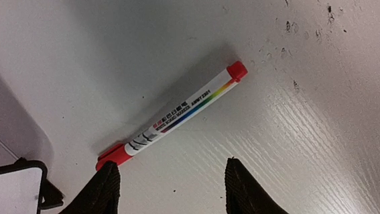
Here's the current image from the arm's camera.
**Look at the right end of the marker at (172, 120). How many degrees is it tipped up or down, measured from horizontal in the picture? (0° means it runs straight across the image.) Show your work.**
Ends: right (245, 67); left (96, 169)
Result: Up by 35°.

